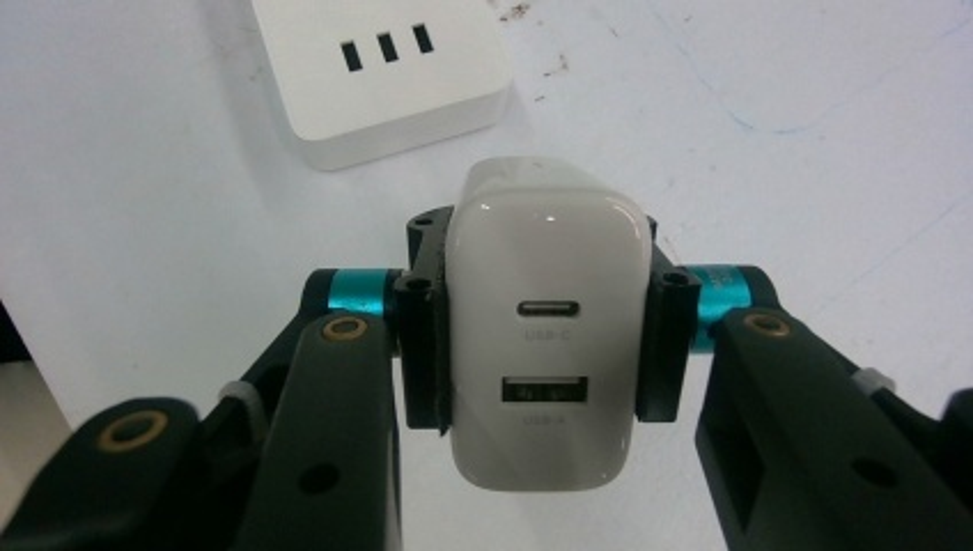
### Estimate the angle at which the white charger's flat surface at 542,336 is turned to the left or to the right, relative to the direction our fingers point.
2 degrees to the left

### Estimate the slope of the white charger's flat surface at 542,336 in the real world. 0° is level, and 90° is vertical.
28 degrees

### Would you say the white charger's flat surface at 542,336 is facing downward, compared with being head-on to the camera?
yep

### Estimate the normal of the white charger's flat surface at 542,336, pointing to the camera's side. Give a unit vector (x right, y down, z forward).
[-0.02, 0.29, -0.96]

